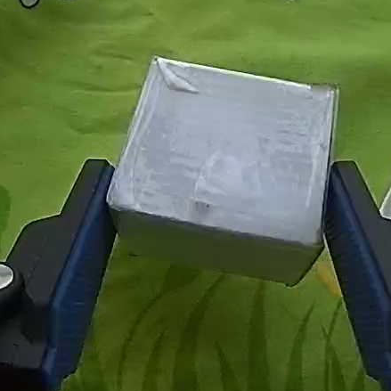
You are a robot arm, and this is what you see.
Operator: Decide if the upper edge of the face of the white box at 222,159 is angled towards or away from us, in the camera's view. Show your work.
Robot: Normal (right, down, forward): (0.07, -0.37, -0.93)
Result: Away.
